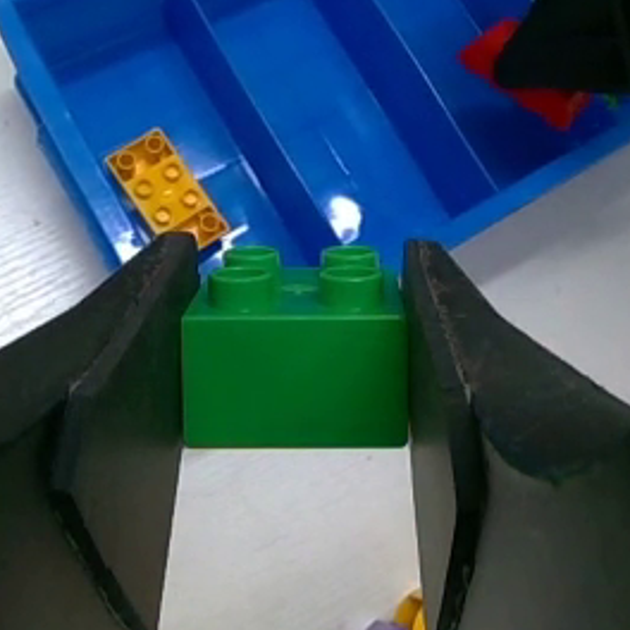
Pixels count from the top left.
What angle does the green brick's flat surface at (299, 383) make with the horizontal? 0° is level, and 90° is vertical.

30°

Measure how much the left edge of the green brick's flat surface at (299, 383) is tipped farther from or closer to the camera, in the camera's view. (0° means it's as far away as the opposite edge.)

farther from the camera by 1°

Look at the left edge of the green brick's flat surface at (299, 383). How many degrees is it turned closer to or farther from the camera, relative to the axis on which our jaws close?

closer to the camera by 2°

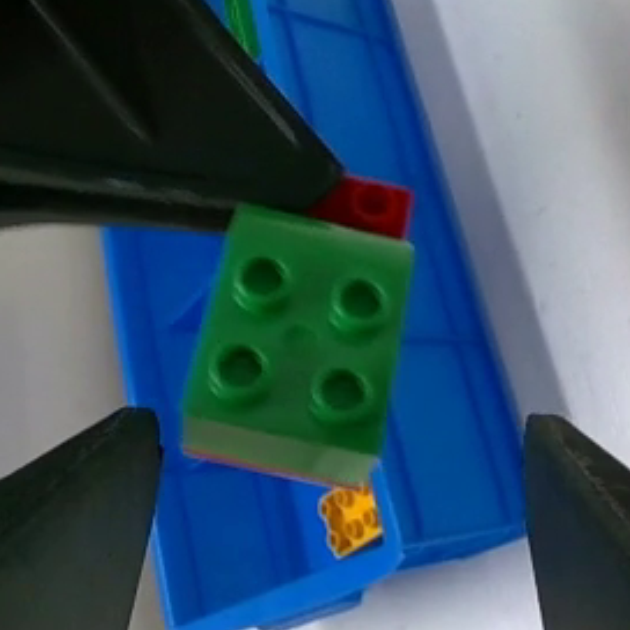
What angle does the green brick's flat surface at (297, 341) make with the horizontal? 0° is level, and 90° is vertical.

58°

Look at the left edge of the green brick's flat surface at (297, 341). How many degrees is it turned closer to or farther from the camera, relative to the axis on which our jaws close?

closer to the camera by 5°

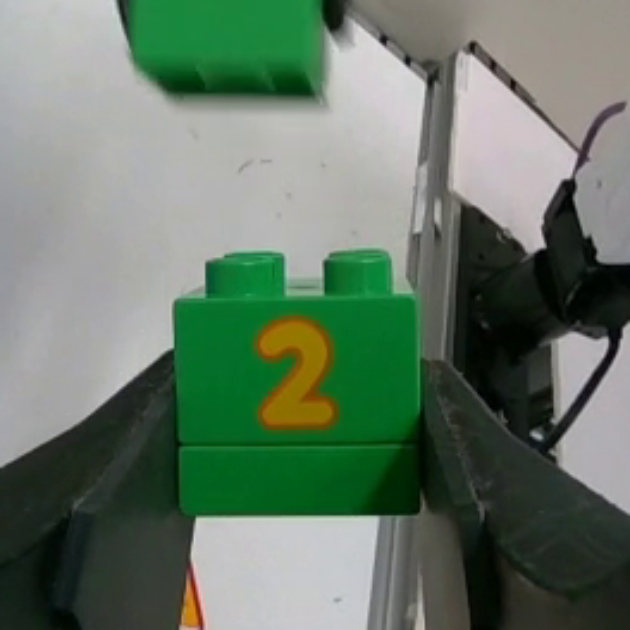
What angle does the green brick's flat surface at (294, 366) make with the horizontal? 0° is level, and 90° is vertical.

56°

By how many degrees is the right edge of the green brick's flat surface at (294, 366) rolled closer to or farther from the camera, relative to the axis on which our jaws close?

closer to the camera by 2°

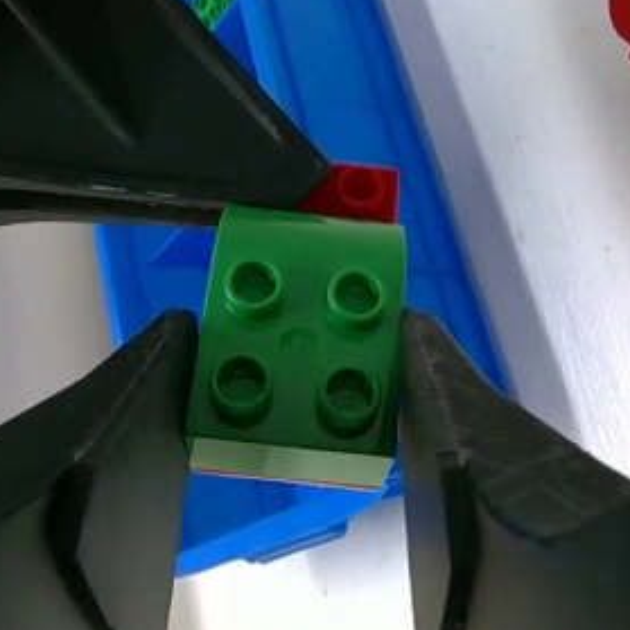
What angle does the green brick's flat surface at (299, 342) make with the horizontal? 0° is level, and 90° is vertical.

60°

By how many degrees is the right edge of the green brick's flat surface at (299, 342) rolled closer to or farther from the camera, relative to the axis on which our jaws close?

farther from the camera by 2°

